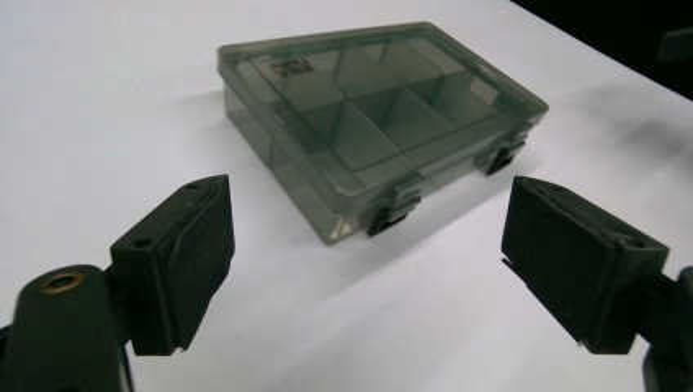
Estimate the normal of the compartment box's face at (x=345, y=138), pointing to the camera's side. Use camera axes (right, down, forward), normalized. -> x=0.23, y=-0.66, z=-0.72
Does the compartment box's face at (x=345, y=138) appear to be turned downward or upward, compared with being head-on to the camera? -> Up
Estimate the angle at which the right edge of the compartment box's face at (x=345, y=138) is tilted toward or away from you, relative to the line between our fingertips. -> 13° away
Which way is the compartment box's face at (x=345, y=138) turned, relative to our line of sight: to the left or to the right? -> Right
